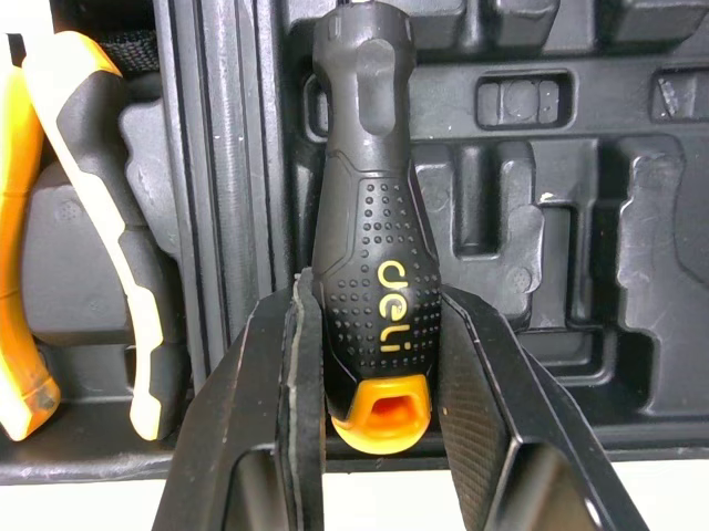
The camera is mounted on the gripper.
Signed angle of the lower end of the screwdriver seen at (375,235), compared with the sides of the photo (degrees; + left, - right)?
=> -2
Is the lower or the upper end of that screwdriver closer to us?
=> lower
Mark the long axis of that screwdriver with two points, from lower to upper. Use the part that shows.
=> (383,454) and (367,1)
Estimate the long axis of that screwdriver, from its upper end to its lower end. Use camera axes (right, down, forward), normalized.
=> x=0.02, y=0.99, z=-0.16
